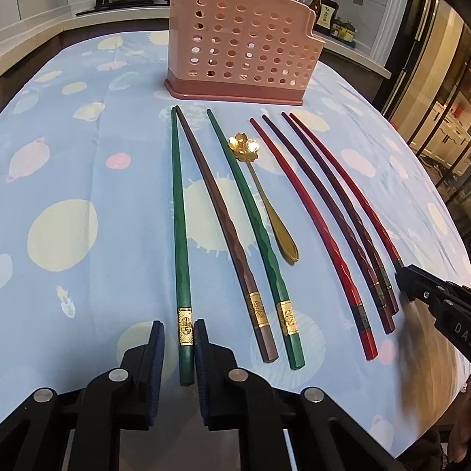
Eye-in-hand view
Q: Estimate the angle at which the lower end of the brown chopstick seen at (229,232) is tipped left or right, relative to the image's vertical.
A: 20 degrees right
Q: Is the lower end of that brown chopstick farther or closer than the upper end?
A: closer
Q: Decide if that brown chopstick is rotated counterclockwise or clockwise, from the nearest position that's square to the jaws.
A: counterclockwise
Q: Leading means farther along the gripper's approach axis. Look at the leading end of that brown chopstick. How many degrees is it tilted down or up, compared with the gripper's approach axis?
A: 50 degrees up
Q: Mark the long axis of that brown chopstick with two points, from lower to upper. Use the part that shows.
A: (271,362) and (176,106)
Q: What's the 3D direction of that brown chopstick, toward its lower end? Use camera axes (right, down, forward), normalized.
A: [0.32, 0.84, -0.44]
